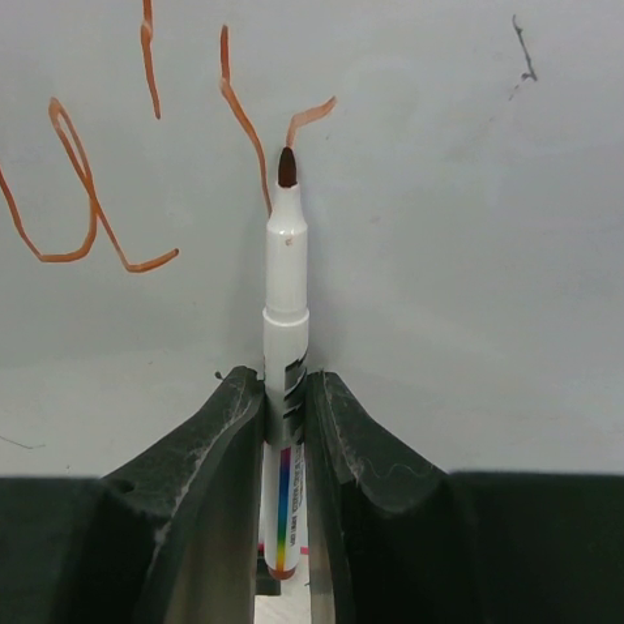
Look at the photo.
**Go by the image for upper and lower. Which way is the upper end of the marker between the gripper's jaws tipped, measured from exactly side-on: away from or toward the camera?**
Toward

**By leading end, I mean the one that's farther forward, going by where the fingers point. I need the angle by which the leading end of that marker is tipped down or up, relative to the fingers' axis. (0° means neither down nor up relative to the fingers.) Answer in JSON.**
{"direction": "up", "degrees": 72}

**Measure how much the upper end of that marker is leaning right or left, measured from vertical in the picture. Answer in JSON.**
{"direction": "right", "degrees": 1}

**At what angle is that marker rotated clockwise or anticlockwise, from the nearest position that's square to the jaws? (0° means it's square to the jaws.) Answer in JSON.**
{"direction": "clockwise", "degrees": 1}

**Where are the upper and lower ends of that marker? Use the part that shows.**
(288, 148) and (281, 579)

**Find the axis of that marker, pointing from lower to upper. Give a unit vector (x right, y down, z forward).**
x=0.04, y=-0.85, z=-0.53

